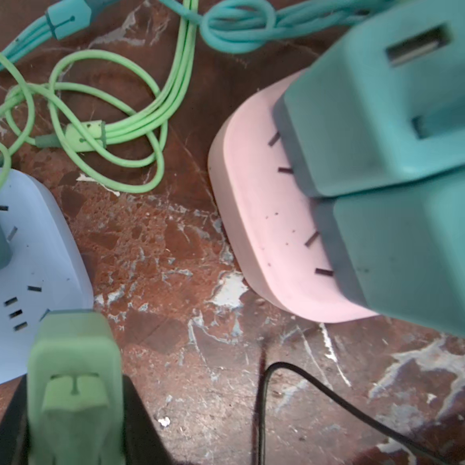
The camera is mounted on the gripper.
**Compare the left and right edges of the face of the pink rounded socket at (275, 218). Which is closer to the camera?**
the left edge

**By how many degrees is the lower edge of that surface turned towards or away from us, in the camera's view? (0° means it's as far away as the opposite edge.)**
towards us by 2 degrees

